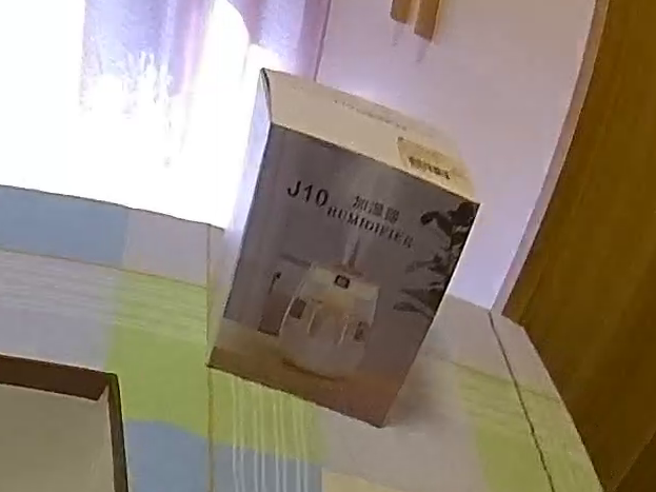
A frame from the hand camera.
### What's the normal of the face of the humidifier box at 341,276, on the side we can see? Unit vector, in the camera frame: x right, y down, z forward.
x=0.06, y=0.45, z=-0.89

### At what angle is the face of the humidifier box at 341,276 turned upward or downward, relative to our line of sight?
29 degrees downward

